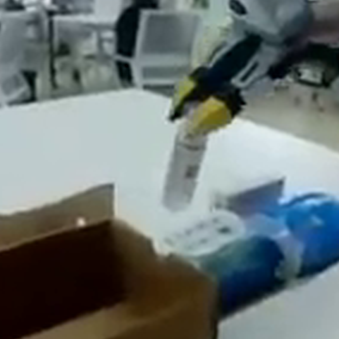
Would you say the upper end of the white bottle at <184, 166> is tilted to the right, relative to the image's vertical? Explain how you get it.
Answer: Ends: upper <194, 122>; lower <174, 210>
Result: Yes
